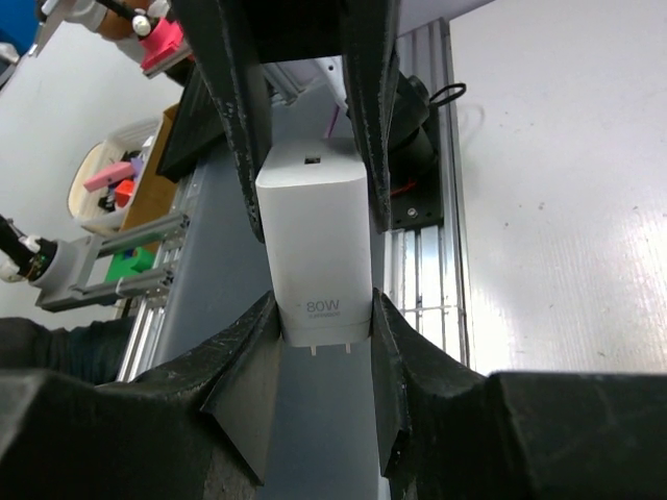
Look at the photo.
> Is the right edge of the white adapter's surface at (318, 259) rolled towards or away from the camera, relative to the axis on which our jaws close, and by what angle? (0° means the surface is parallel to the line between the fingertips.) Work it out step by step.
Normal (right, down, forward): x=0.03, y=0.46, z=-0.89
Line between the fingertips: x=1.00, y=0.00, z=-0.03
Result: Away from the camera by 3°.
